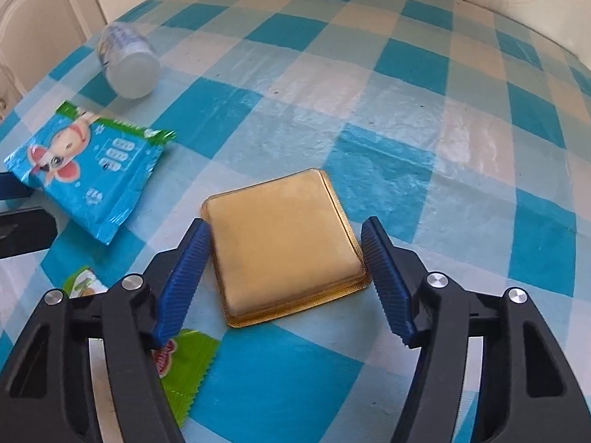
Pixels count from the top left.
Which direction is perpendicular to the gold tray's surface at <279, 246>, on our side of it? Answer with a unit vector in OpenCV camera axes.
[-0.04, -0.42, -0.91]
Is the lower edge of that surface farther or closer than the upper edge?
Closer
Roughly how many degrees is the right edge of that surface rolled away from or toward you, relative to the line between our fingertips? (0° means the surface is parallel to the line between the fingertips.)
3 degrees toward me
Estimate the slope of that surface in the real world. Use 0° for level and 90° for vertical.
1 degree
